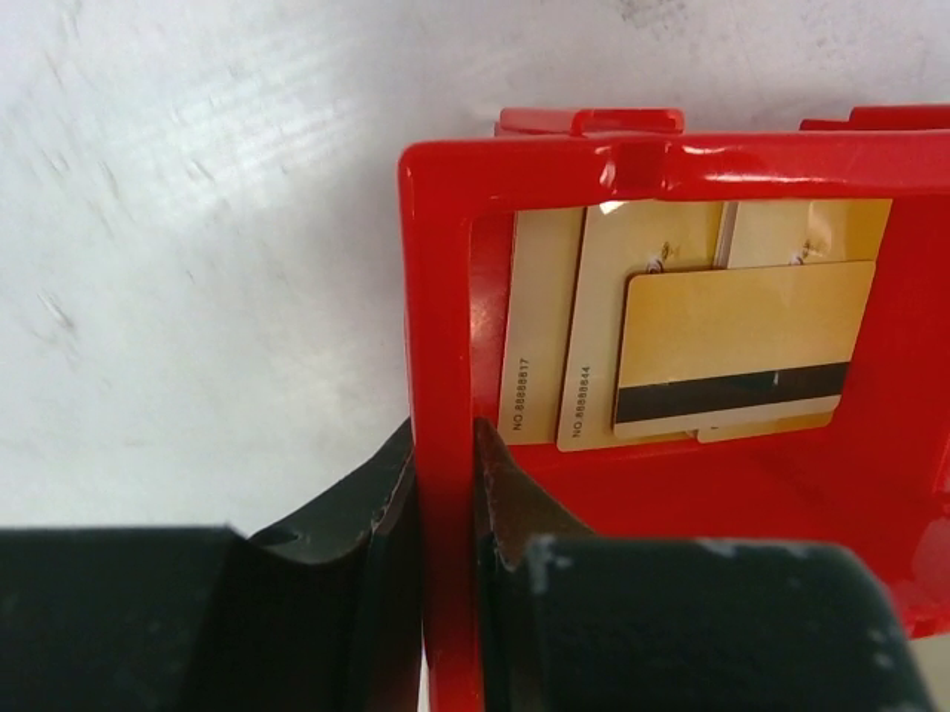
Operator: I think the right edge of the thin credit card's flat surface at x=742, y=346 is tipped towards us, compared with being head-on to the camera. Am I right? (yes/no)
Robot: No.
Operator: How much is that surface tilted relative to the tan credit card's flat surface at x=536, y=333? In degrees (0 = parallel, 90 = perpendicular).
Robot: 1°.
